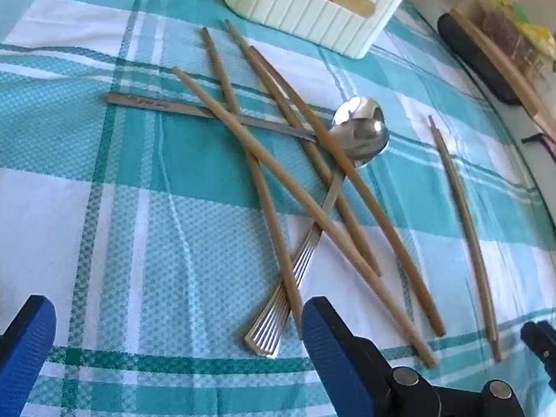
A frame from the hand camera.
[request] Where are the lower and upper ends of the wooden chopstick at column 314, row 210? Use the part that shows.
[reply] column 436, row 365 and column 174, row 67
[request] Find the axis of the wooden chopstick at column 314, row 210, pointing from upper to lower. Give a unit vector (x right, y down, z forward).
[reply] (0.67, 0.74, -0.04)
